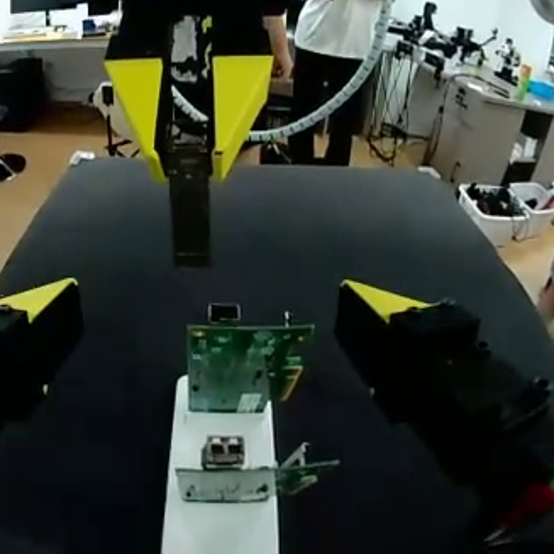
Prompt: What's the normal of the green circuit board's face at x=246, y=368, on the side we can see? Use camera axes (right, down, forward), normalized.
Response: [0.13, 0.72, -0.68]

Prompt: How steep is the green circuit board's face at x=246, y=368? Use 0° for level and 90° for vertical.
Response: 90°.

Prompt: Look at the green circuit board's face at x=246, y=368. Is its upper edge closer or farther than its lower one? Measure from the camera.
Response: Closer.

